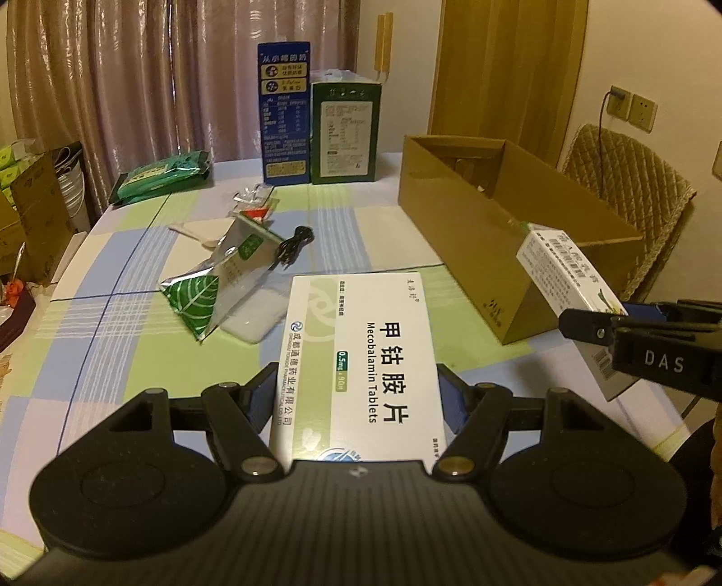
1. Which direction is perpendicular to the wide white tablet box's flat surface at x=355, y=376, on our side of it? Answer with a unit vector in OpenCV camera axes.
[-0.02, -0.67, -0.75]
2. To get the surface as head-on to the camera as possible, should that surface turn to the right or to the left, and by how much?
Turn it 2 degrees to the right.
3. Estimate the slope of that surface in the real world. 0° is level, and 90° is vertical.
8 degrees.
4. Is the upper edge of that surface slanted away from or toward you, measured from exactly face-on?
Away from me.
